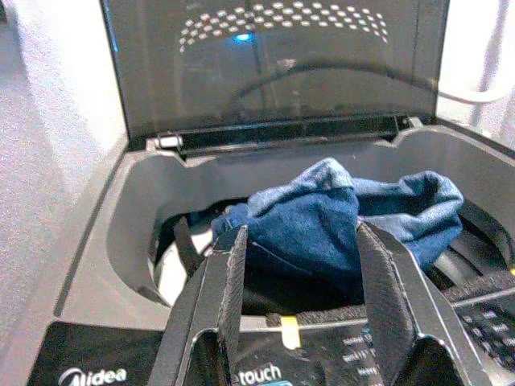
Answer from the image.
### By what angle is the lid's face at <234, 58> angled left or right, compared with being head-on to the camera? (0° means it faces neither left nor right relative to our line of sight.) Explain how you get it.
Normal (right, down, forward): (0.19, 0.44, -0.88)
Result: 8° right

